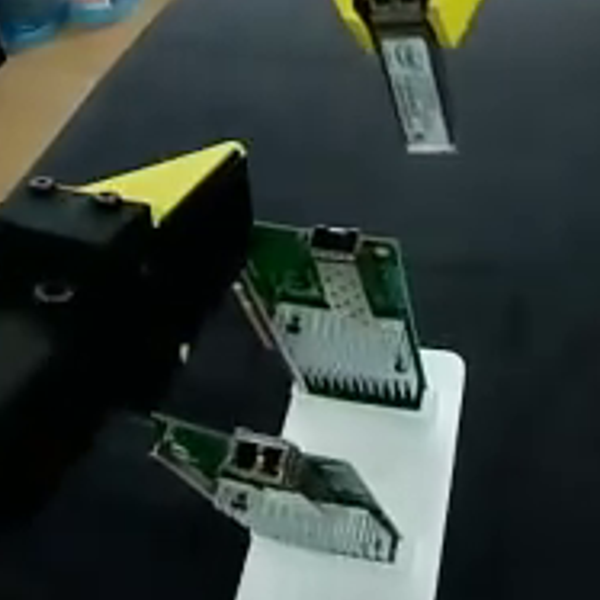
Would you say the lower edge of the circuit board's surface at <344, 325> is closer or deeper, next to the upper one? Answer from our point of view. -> Deeper.
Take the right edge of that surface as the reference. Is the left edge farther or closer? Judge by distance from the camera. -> Farther.
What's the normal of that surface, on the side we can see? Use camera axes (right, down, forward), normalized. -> [-0.25, 0.83, -0.50]
